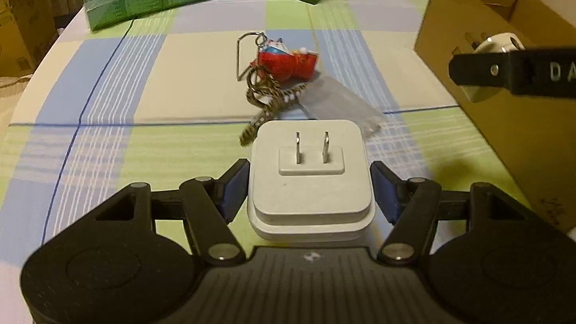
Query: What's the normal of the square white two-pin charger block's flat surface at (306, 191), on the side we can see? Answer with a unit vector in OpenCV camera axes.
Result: x=-0.03, y=-0.55, z=-0.84
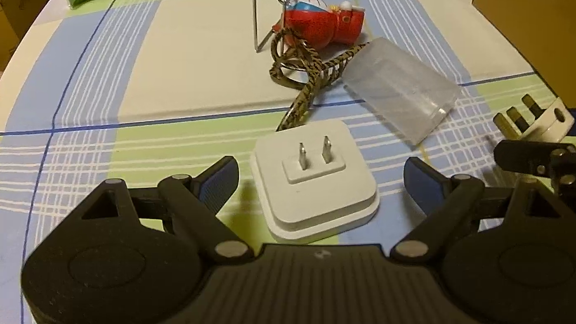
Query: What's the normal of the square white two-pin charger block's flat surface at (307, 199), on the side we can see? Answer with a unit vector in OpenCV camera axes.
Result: x=-0.03, y=-0.43, z=-0.90
